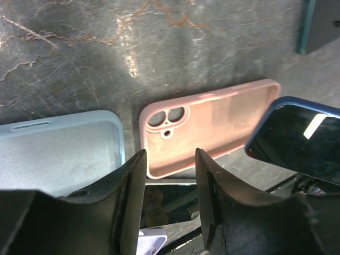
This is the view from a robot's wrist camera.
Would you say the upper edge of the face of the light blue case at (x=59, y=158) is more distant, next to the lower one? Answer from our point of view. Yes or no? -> No.
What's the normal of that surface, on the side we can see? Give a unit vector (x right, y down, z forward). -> x=0.42, y=0.55, z=-0.72
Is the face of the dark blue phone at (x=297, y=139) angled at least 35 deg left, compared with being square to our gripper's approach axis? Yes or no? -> No.
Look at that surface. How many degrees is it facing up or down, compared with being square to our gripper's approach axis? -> 2 deg up.
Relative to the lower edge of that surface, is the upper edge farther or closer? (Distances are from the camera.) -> Closer.
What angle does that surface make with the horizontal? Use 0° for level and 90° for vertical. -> 47 deg.
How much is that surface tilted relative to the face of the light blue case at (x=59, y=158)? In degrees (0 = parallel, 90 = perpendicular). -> 45 deg.
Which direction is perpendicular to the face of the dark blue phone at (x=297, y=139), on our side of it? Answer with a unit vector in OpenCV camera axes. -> x=-0.32, y=0.71, z=-0.63
